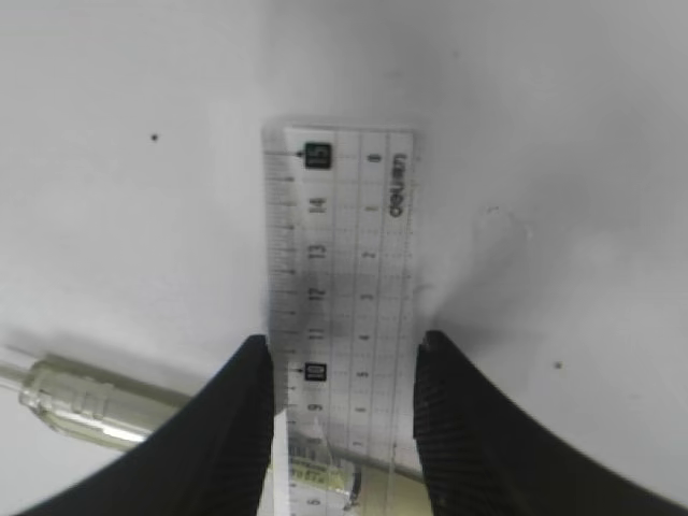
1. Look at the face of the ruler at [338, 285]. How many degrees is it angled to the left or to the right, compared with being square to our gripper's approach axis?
4° left
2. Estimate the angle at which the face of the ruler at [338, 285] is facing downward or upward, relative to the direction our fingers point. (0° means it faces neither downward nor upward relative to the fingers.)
7° down
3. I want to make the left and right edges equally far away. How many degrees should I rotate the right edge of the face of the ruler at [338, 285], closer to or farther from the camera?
turn it 4° farther from the camera
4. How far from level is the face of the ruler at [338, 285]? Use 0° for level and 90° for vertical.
1°
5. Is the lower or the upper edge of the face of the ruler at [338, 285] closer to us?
upper
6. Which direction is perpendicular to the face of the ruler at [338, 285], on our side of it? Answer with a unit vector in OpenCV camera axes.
(-0.05, 0.56, -0.83)
